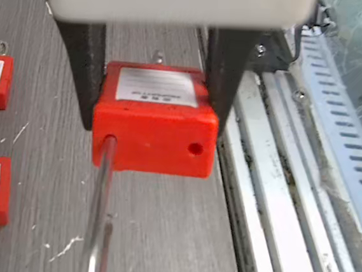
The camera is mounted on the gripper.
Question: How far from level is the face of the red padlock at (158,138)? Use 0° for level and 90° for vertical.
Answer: 67°

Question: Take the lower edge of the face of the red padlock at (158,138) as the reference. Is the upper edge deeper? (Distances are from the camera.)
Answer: No

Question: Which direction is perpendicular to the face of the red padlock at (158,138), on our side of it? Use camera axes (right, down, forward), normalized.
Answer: (0.03, 0.51, -0.86)

